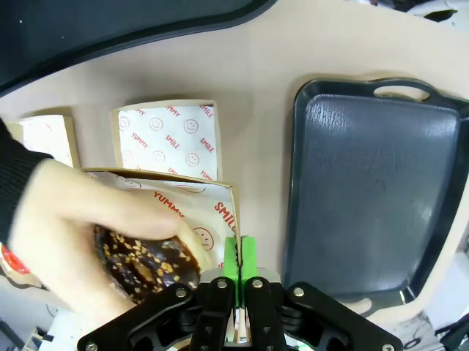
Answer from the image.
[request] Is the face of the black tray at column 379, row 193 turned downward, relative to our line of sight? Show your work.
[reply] Normal (right, down, forward): x=-0.05, y=0.40, z=-0.92
Result: yes
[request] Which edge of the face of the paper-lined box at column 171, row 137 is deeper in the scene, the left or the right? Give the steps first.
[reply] Normal (right, down, forward): x=-0.07, y=0.38, z=-0.92
Result: left
